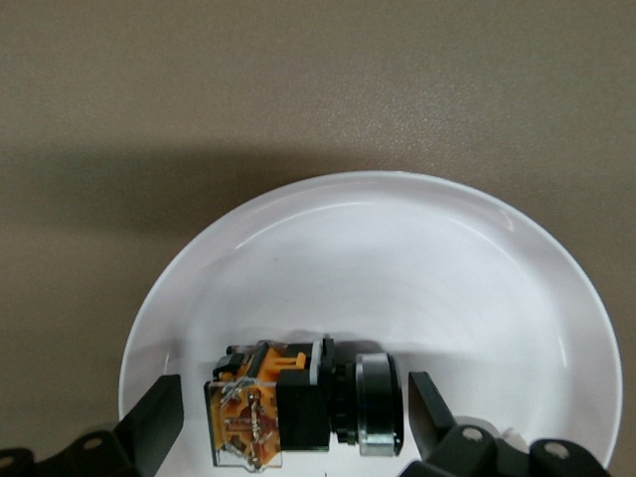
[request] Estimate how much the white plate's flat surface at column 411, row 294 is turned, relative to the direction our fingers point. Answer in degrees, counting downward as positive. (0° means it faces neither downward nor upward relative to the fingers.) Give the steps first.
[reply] Normal (right, down, forward): x=-0.03, y=0.24, z=-0.97
Fingers: x=0.00, y=-0.11, z=0.99
Result: 7
